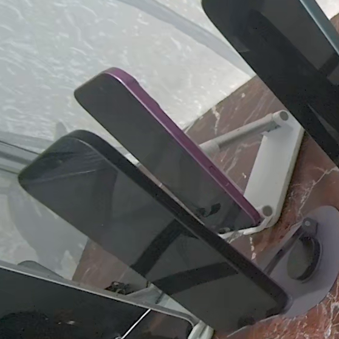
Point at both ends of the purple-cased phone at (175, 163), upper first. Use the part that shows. (90, 78) and (246, 233)
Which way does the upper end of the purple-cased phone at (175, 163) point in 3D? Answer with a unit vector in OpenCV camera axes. [-0.63, -0.77, -0.12]
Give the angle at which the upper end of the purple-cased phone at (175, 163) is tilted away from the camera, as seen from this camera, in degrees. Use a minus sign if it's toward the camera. -7
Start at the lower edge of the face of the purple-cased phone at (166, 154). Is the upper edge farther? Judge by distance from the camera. no
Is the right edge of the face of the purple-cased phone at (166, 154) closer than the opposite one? yes
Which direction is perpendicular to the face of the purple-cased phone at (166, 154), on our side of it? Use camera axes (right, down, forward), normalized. [-0.67, 0.61, -0.42]
